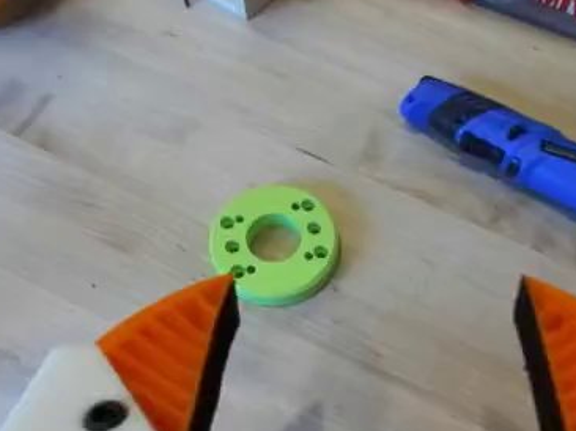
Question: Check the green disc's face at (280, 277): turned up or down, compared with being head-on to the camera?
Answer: up

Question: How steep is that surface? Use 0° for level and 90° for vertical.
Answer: 0 deg

